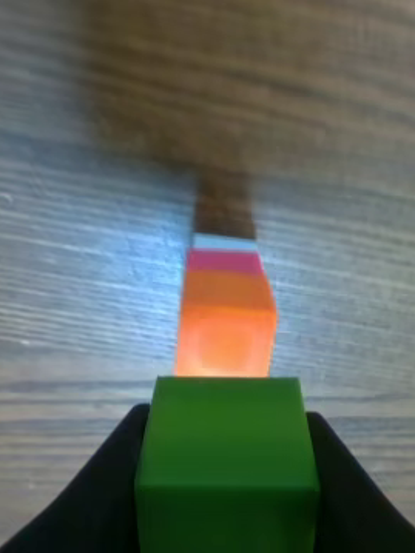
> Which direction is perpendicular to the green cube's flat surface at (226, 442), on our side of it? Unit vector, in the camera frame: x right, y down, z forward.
[0.04, -0.85, -0.52]
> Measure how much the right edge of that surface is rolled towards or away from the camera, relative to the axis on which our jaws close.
away from the camera by 6°
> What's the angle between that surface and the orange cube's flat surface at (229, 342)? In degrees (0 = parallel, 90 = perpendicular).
73°
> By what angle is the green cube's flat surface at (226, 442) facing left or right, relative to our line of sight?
right by 5°
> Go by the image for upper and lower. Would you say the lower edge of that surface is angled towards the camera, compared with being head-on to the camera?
yes
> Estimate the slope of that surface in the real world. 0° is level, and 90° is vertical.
80°
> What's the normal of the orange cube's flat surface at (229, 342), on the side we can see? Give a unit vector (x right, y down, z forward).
[-0.04, 0.25, -0.97]
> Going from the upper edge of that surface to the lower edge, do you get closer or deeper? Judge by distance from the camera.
deeper
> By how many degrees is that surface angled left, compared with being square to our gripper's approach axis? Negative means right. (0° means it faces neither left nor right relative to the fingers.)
-4
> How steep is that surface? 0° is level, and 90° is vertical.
8°
